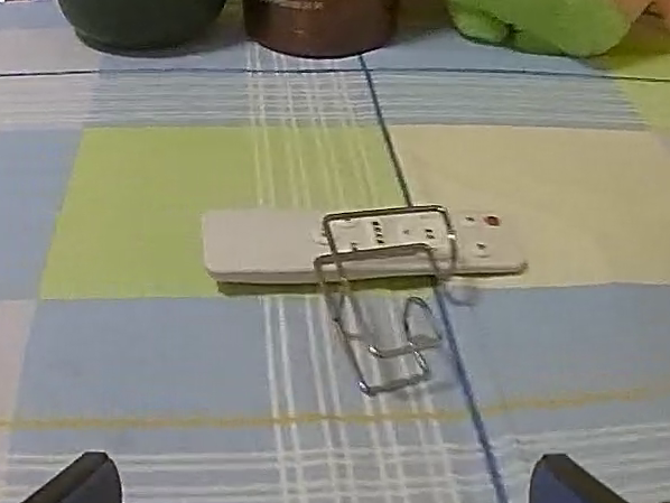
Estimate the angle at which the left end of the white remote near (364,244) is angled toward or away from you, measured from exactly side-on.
toward by 15°

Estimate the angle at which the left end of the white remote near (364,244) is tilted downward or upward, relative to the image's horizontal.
down by 2°

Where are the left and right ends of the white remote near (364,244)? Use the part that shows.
(202,249) and (525,239)

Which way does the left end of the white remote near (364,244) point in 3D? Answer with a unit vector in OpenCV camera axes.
(-0.98, 0.03, -0.21)

